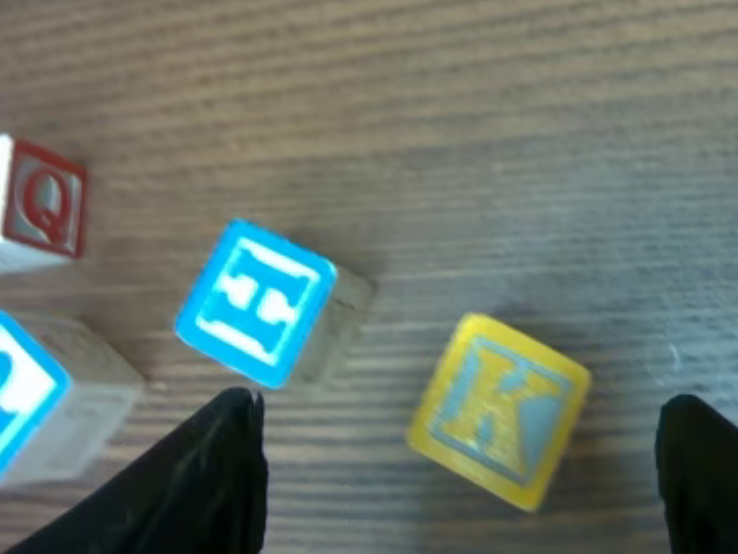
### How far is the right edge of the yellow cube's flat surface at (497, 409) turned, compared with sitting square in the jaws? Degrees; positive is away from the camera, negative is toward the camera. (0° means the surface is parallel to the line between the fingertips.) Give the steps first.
Normal (right, down, forward): (-0.27, -0.23, -0.94)
Line between the fingertips: (0.99, 0.02, -0.17)
Result: -6

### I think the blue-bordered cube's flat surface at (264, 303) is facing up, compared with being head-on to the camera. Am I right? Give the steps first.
Normal (right, down, forward): (-0.30, -0.20, -0.94)
Result: yes

